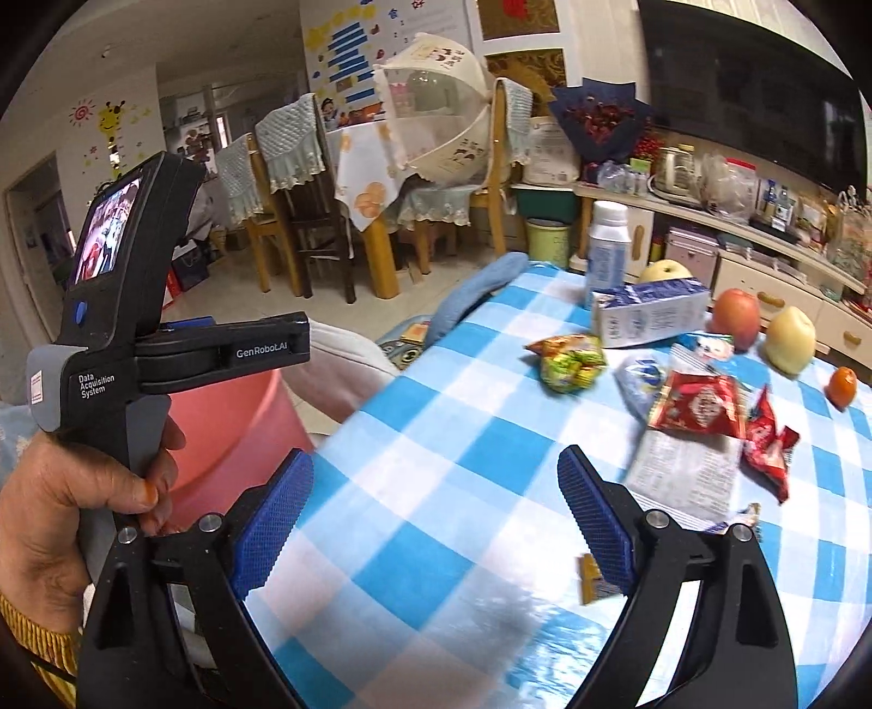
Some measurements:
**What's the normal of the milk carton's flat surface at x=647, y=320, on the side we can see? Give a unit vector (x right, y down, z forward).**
[-0.14, 0.67, -0.73]

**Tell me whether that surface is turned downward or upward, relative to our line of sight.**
downward

